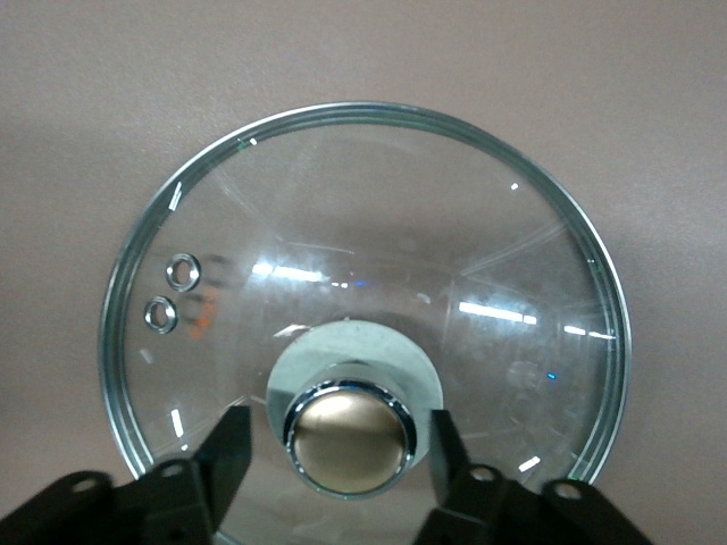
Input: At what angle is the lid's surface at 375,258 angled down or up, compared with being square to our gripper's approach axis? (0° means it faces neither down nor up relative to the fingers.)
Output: Down by 4°
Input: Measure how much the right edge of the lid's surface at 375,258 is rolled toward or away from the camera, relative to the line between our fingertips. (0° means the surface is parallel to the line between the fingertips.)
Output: Toward by 1°
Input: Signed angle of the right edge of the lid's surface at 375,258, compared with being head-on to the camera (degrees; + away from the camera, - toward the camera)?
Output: 0
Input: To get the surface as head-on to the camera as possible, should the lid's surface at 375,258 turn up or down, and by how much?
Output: Turn it up by 7°
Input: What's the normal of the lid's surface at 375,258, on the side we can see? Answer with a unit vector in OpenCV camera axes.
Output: [-0.02, 0.15, -0.99]
